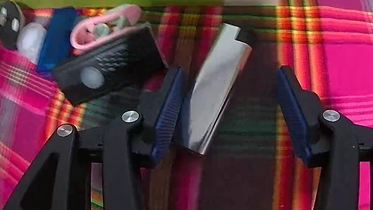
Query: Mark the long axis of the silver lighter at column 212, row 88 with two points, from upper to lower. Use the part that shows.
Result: column 239, row 27 and column 184, row 148
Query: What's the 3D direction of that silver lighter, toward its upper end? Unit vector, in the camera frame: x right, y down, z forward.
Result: (0.43, -0.90, 0.11)
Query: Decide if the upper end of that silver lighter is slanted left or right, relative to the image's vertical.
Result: Right
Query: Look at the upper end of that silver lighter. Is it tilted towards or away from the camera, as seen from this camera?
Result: Away
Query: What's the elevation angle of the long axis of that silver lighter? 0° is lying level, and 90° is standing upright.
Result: 3 deg
